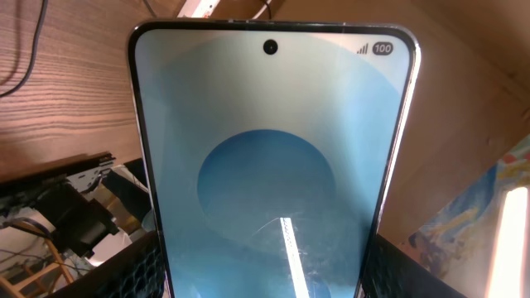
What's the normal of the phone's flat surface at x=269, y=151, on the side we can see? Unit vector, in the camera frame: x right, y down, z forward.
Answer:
x=-0.04, y=0.37, z=-0.93
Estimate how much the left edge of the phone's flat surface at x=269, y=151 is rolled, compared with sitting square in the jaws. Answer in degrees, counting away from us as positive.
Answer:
2
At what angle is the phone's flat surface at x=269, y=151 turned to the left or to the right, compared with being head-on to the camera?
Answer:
to the left by 1°
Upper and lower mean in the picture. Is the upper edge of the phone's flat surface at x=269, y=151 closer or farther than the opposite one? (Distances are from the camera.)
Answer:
closer
